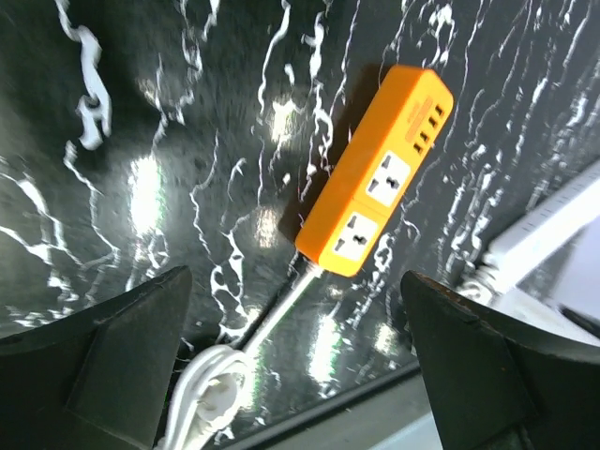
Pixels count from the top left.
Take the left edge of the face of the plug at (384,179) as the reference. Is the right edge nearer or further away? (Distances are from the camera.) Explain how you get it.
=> Normal (right, down, forward): [0.53, 0.40, -0.75]
Result: further away
